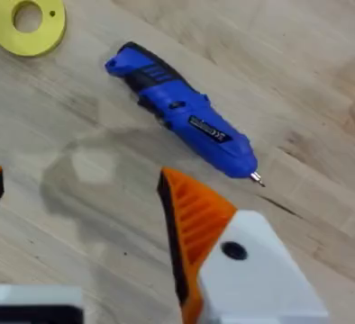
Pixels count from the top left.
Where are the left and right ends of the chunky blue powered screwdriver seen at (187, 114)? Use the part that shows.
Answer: (117, 49) and (263, 186)
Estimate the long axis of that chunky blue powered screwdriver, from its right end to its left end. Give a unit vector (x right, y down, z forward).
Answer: [-0.70, -0.70, -0.14]
